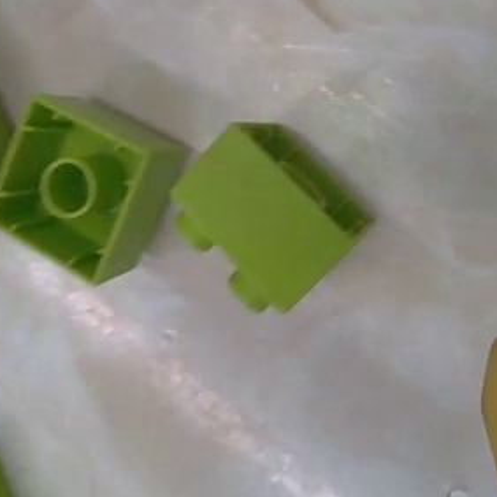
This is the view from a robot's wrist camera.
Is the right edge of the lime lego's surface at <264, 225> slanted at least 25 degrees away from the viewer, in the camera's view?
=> no
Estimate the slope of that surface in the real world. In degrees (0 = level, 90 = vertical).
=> 1 degree
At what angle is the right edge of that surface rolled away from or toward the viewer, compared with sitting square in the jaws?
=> 18 degrees toward
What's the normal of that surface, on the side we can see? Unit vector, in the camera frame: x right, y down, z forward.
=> (-0.28, 0.15, -0.95)
